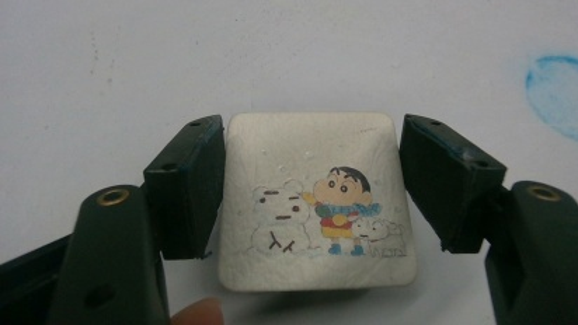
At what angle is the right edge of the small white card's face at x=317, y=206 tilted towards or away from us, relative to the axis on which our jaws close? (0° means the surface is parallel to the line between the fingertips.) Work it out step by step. Normal (right, down, forward): (-0.02, -0.38, -0.92)
Line between the fingertips: (1.00, 0.00, -0.03)
Result: 1° away from us.
